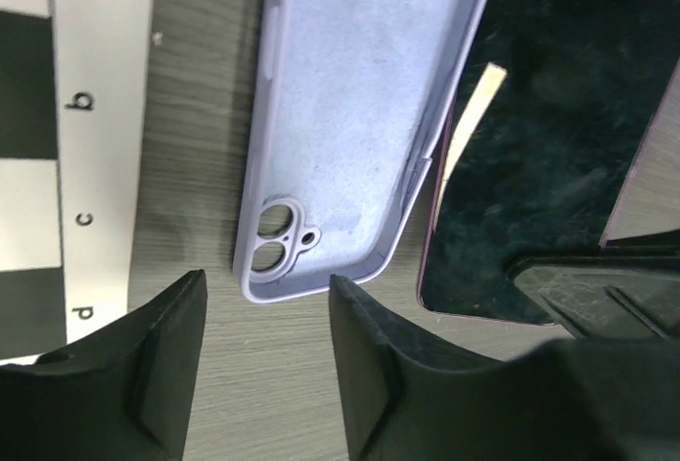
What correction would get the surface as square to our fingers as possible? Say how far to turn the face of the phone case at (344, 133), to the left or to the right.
turn it to the left by 22°
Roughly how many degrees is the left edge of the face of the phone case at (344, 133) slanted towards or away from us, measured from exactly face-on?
towards us by 32°
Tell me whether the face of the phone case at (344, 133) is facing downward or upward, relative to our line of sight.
downward
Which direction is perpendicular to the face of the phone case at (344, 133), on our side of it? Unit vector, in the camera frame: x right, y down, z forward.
x=0.49, y=0.53, z=-0.70
